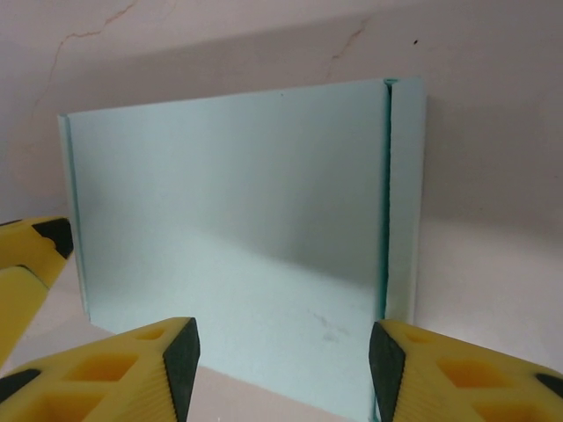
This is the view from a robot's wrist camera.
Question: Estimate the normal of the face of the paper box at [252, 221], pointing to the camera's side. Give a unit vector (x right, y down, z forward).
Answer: x=-0.47, y=0.16, z=-0.87

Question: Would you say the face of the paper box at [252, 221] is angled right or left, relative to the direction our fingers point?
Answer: left

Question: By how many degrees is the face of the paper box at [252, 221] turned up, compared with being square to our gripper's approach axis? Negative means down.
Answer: 16

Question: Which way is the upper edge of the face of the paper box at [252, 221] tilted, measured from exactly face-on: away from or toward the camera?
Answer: toward the camera

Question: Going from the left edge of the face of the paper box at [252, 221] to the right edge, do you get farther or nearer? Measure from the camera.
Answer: nearer

